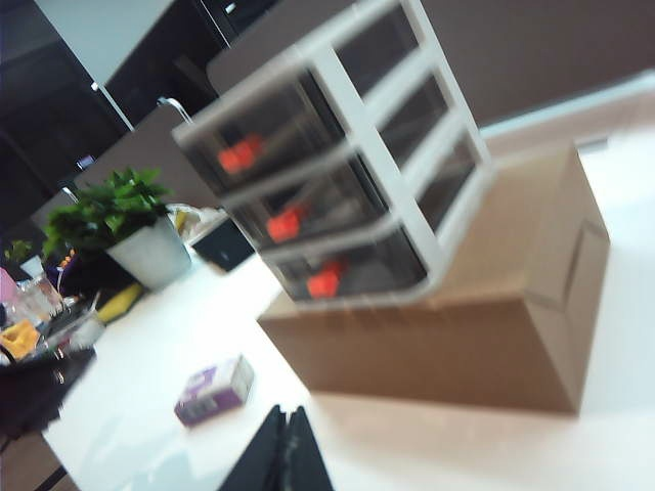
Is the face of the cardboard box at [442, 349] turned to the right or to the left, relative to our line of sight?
Left.
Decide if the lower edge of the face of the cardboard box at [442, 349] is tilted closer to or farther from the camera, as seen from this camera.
Farther.
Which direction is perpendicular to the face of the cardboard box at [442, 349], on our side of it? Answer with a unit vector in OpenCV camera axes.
[-0.51, 0.56, -0.65]
